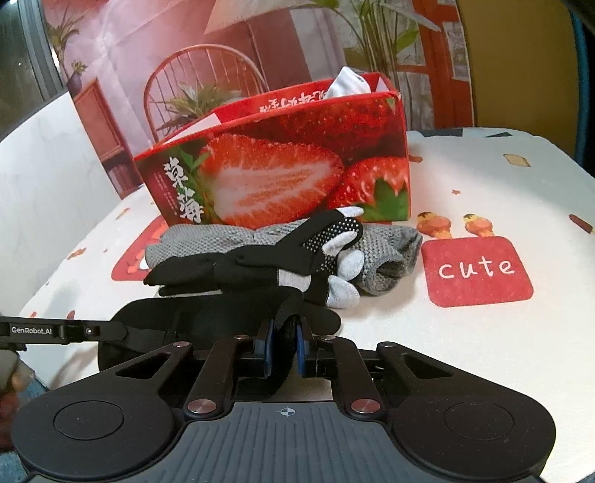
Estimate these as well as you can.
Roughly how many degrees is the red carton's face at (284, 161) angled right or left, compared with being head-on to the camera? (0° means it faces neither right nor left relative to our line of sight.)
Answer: left by 17°
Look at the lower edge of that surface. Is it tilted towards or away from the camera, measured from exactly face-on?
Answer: away from the camera
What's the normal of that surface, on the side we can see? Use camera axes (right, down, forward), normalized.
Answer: (-0.23, 0.63, -0.74)
